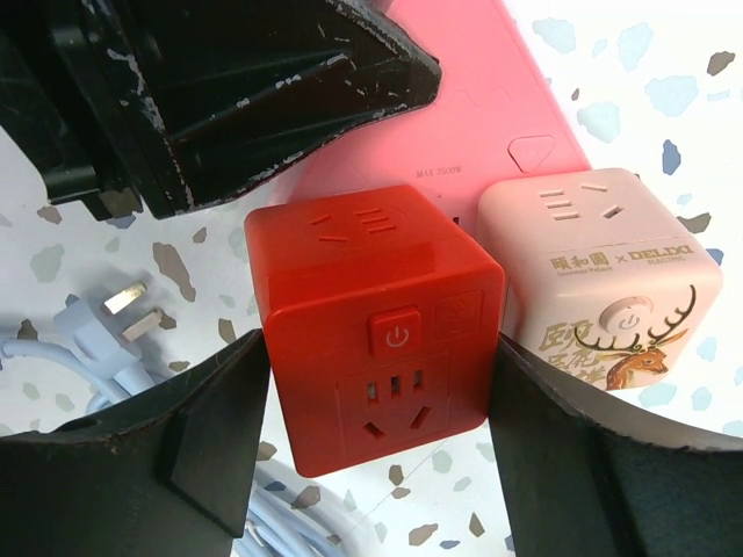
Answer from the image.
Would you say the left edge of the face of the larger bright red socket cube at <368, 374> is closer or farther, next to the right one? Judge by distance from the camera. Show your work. Normal (right, down, forward): (0.23, 0.48, -0.84)
Result: Closer
